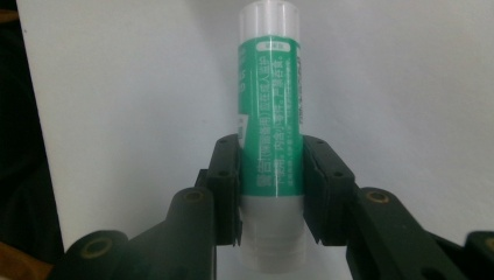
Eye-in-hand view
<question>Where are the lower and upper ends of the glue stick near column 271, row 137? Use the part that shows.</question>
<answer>column 272, row 272 and column 270, row 0</answer>
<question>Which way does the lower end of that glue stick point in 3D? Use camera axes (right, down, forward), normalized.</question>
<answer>x=0.01, y=1.00, z=-0.03</answer>
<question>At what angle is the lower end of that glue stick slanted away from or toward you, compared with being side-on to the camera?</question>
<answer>3 deg toward me</answer>
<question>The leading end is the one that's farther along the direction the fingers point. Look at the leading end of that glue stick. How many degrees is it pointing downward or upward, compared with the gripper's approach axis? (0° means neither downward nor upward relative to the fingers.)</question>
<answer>71 deg upward</answer>
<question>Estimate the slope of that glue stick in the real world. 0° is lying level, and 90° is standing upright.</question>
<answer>9 deg</answer>
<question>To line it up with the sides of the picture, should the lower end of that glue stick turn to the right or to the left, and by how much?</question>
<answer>Turn it 1 deg to the left</answer>
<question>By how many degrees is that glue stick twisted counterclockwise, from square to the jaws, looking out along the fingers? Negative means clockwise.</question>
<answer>1</answer>
